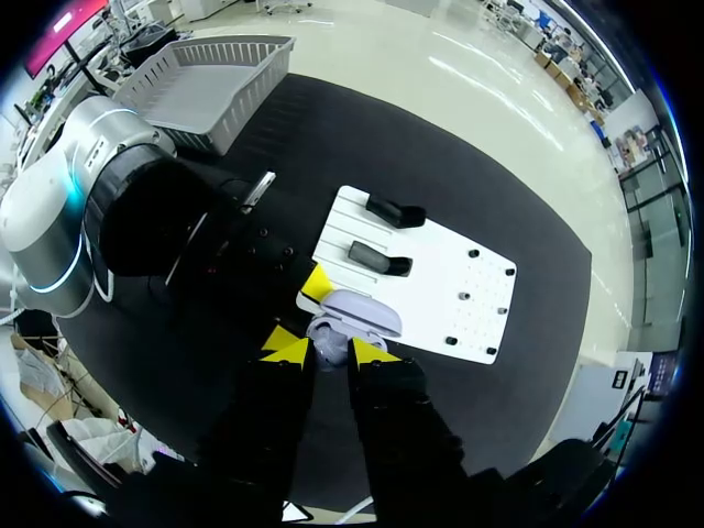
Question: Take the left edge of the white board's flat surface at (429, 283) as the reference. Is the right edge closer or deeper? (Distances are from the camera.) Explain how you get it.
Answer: Normal (right, down, forward): (0.15, -0.14, -0.98)
Result: deeper

